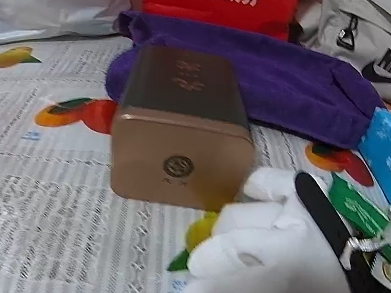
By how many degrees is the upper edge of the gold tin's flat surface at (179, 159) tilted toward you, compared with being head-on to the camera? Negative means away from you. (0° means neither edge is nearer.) 36
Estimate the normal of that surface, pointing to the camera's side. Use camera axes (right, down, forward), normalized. (0.02, 0.56, -0.83)
